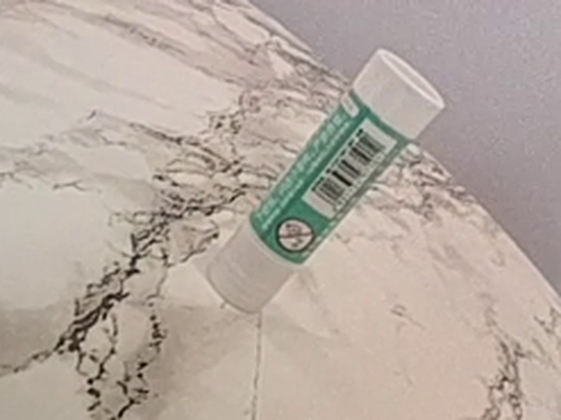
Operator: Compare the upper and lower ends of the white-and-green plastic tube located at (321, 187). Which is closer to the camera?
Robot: The upper end.
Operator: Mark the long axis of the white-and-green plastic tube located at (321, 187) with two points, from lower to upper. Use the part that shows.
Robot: (223, 299) and (418, 73)
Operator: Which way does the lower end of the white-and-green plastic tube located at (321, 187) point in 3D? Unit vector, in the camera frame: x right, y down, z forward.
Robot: x=-0.60, y=0.70, z=0.40
